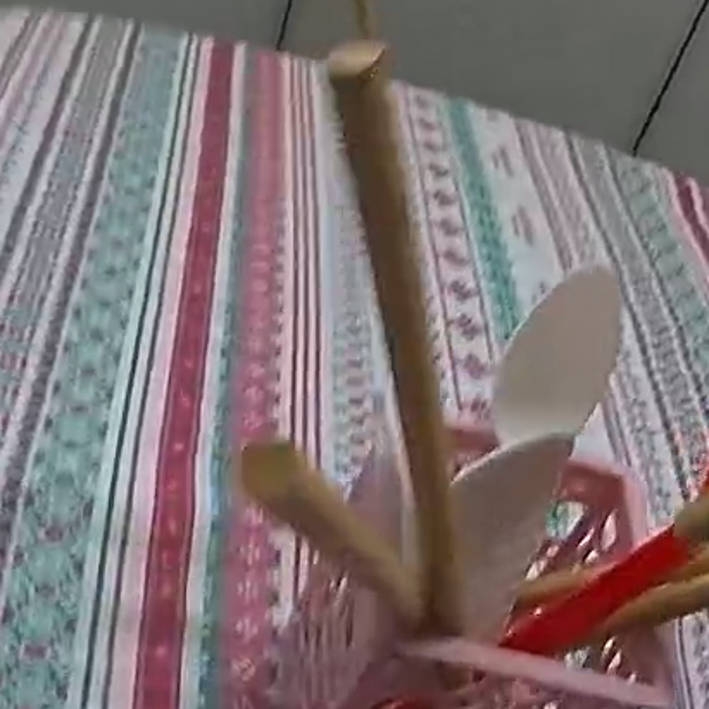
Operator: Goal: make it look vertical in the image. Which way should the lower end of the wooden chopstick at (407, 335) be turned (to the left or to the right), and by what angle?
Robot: turn it 9° left
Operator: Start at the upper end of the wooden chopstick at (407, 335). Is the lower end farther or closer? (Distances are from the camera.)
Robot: farther
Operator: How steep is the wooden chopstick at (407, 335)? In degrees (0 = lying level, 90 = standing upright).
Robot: 63°
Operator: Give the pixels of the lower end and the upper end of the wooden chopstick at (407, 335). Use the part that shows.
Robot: (446, 632) and (351, 43)
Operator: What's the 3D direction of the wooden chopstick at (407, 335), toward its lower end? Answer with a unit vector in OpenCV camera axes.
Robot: (0.15, 0.74, 0.66)
